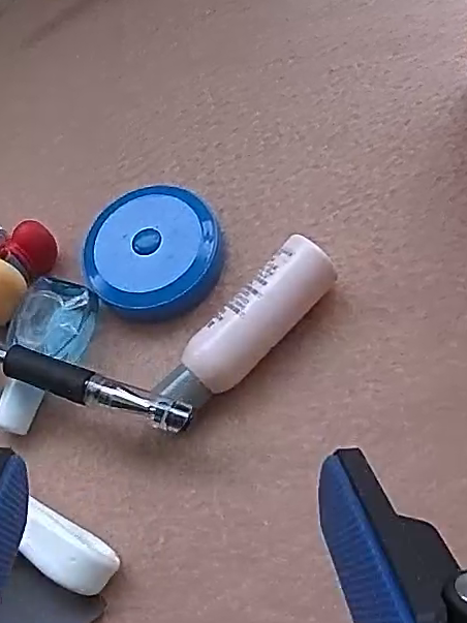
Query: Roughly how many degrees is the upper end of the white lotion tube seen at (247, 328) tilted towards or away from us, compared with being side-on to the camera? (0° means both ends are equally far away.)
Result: 5° away
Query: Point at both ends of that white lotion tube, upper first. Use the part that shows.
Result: (322, 250) and (171, 405)
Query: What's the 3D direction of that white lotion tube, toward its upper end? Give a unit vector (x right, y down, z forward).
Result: x=0.70, y=-0.71, z=0.09
